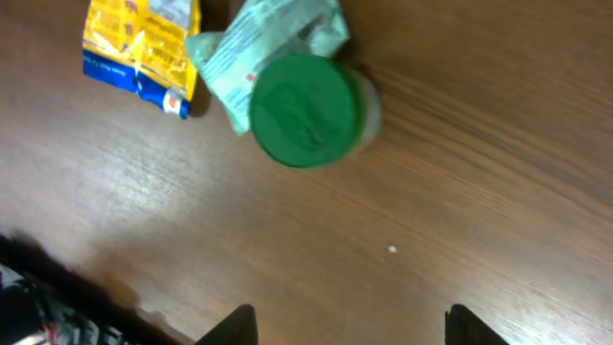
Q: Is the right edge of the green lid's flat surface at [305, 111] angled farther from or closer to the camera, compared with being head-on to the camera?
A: Closer
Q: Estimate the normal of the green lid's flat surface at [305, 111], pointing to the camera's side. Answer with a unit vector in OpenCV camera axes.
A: (-0.35, 0.17, -0.92)
